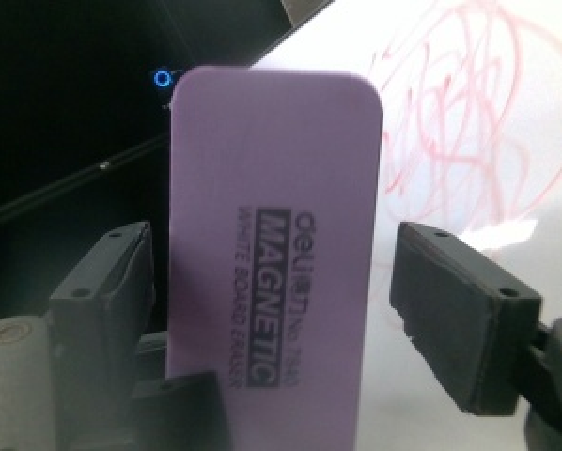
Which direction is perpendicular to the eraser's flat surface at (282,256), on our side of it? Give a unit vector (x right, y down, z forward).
(0.14, 0.04, -0.99)
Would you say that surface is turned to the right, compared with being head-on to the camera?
Yes
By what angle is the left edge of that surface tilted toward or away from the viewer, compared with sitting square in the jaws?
1° toward
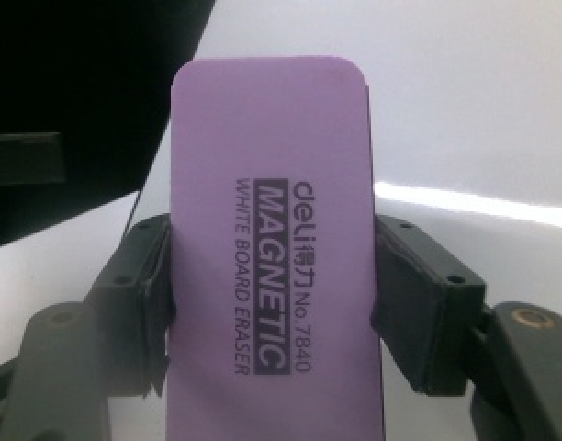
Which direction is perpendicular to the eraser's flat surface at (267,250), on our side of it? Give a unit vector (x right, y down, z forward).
(0.10, -0.07, -0.99)
